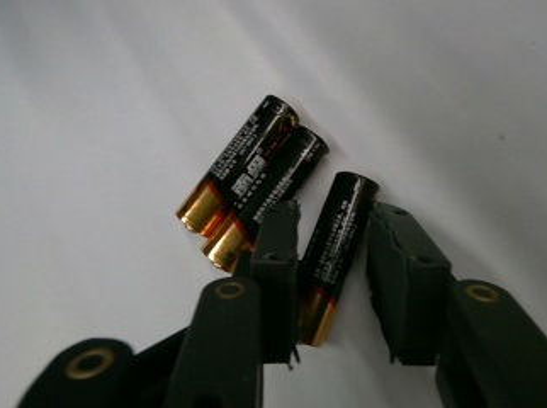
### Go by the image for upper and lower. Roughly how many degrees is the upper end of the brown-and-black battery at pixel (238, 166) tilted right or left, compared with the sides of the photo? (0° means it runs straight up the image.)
38° right

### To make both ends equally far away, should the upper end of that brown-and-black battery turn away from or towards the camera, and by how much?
turn it 1° away from the camera

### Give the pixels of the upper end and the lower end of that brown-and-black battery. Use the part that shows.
(287, 104) and (189, 229)

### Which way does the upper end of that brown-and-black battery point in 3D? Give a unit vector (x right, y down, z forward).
x=0.62, y=-0.78, z=-0.04

